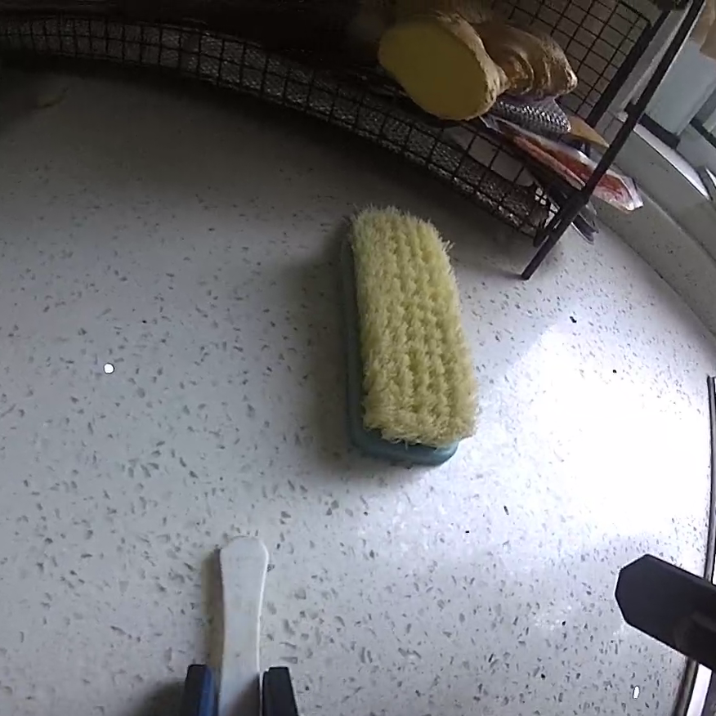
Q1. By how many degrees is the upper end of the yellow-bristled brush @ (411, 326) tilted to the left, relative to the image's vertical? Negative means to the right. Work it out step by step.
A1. Ends: upper (388, 205); lower (425, 448)
Result: 9

